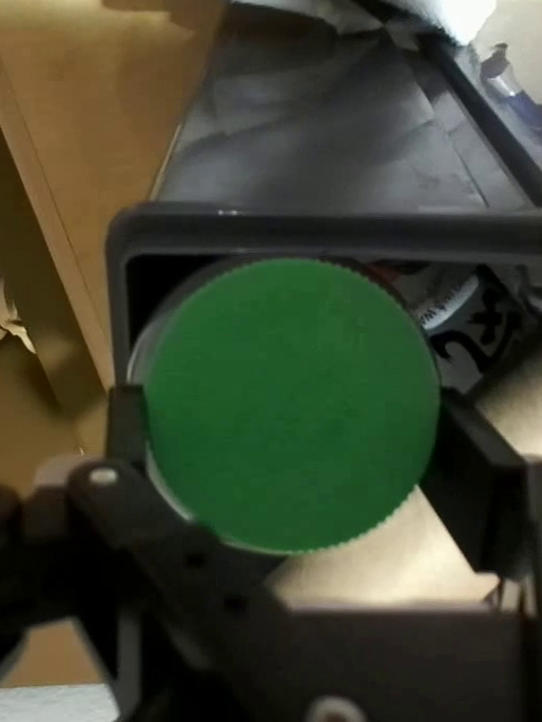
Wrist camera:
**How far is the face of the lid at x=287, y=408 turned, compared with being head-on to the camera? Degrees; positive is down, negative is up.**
10

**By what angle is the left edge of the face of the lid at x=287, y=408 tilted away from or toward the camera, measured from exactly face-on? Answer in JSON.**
{"direction": "toward", "degrees": 5}

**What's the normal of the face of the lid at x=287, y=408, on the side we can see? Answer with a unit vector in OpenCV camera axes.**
(0.06, 0.11, -0.99)

